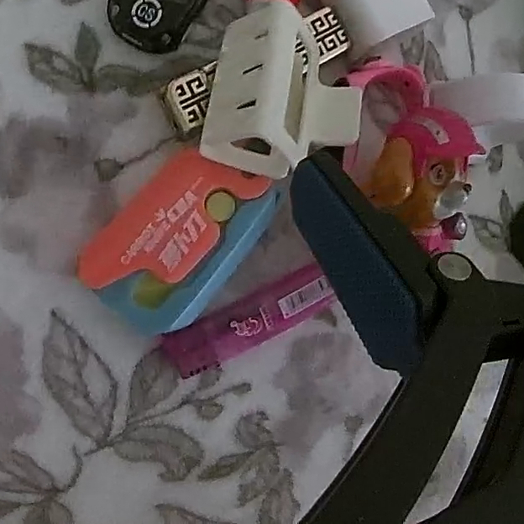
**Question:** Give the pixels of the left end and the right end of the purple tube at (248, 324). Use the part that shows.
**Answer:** (166, 363) and (326, 279)

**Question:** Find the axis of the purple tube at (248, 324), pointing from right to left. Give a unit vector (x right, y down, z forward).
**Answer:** (-0.85, 0.46, -0.25)

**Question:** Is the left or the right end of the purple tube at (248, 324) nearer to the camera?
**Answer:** Left

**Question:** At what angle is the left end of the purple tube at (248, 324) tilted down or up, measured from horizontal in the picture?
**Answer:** Down by 28 deg

